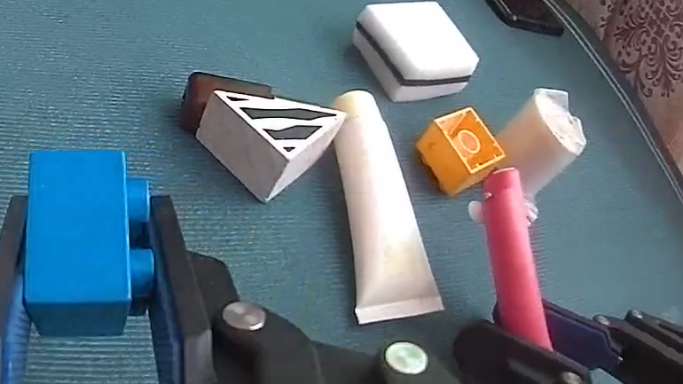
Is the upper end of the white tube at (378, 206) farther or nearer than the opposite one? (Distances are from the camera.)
farther
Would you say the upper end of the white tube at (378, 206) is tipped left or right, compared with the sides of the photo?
left
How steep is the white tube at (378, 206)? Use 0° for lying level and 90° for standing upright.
9 degrees
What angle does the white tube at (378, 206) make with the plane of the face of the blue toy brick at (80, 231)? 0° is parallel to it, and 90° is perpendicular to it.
1 degree
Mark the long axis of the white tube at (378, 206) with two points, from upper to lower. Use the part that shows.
(350, 91) and (397, 322)
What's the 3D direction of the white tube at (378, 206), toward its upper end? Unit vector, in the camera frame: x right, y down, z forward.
[-0.19, -0.89, 0.41]
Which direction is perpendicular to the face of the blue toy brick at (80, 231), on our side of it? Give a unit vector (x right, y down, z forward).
[0.39, -0.44, -0.81]
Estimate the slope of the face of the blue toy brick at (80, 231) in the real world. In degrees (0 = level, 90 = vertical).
10 degrees
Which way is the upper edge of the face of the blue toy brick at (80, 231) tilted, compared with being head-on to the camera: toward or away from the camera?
away
